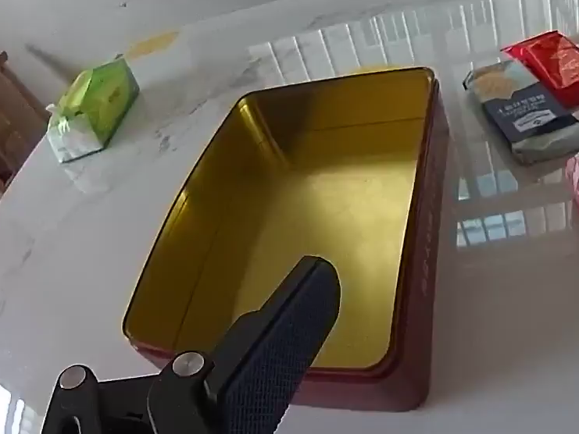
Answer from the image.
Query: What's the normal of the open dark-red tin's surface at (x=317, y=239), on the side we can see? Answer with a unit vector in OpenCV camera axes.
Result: x=-0.40, y=-0.65, z=-0.65
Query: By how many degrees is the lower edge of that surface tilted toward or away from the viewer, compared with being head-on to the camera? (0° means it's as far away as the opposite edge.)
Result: 42° toward
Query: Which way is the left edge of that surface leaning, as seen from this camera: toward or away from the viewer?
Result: Away
